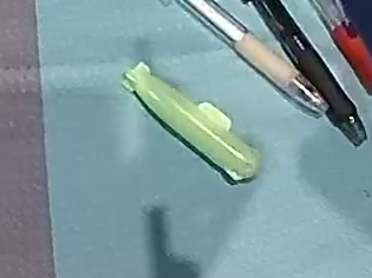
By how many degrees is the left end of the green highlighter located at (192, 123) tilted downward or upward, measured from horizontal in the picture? 38° upward
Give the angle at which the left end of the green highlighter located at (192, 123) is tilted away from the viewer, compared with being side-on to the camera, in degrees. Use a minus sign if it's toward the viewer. 9
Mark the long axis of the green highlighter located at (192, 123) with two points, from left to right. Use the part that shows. (126, 70) and (258, 174)
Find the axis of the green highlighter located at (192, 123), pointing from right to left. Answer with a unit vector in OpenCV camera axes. x=-0.74, y=-0.65, z=0.15
